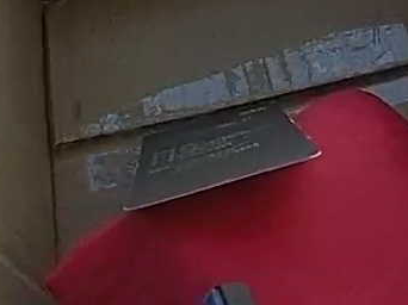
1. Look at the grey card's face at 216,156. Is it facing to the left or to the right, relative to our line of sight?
left
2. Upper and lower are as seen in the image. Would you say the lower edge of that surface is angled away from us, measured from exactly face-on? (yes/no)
no
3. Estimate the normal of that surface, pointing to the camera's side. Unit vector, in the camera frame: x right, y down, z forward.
[-0.30, -0.93, -0.21]
